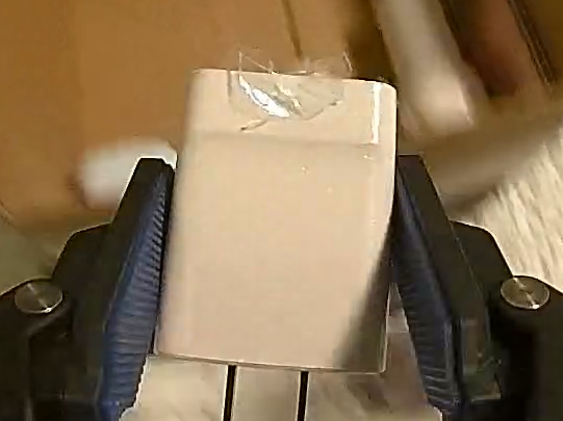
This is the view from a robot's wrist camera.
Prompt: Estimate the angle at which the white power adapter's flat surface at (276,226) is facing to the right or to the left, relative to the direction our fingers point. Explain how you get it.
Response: Normal (right, down, forward): [0.02, -0.16, -0.99]
Fingers: [-0.02, -0.54, 0.84]
Result: 0 degrees

